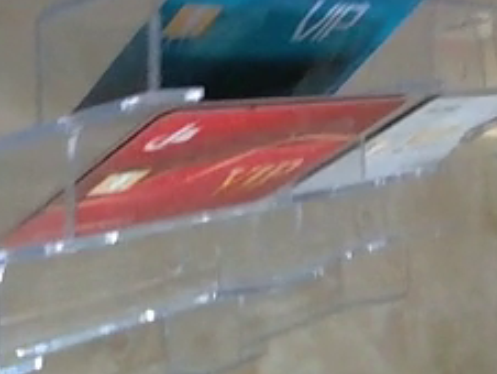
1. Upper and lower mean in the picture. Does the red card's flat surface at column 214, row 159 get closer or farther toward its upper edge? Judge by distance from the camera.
Closer
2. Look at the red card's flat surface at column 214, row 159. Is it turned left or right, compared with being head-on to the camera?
Right
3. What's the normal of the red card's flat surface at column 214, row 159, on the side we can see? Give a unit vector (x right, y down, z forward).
x=0.43, y=0.87, z=-0.23
